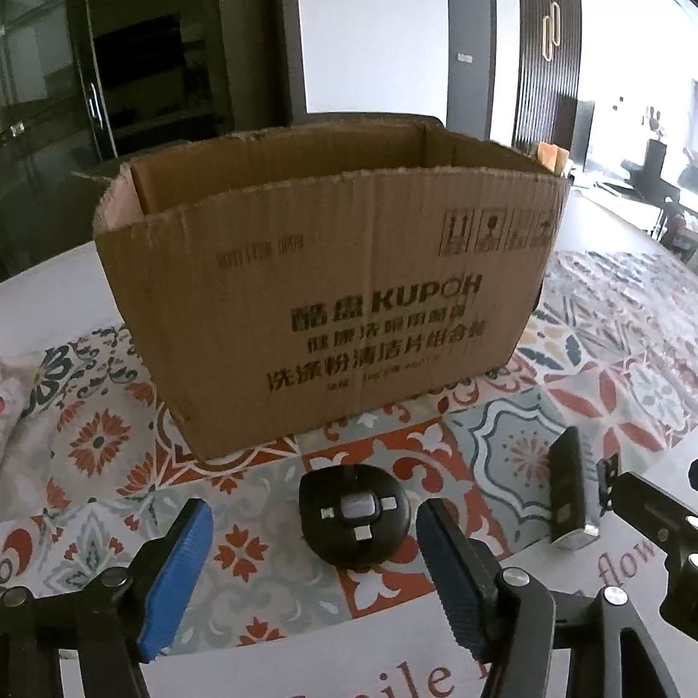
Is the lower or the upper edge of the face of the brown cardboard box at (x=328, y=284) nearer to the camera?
Upper.
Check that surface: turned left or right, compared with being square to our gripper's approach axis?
Right.
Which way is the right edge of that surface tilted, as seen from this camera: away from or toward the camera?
Away.
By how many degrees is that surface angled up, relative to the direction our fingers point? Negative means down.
-37
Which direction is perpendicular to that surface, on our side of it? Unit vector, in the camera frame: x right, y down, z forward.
x=0.38, y=0.65, z=-0.66
